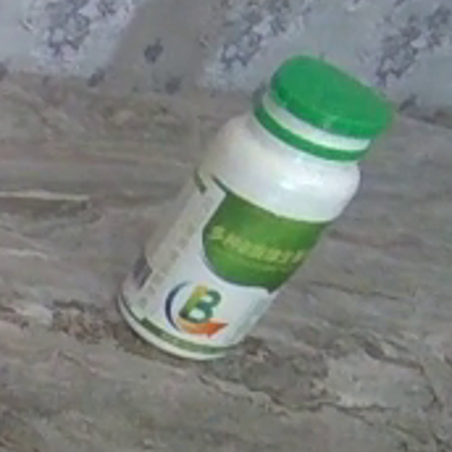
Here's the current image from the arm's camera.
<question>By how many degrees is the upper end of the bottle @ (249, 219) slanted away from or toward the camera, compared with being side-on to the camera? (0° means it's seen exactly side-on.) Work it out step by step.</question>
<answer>Ends: upper (350, 74); lower (160, 348)
Axis, lower to upper (right, down, forward): [0.47, -0.80, -0.36]
Result: 21 degrees toward the camera</answer>
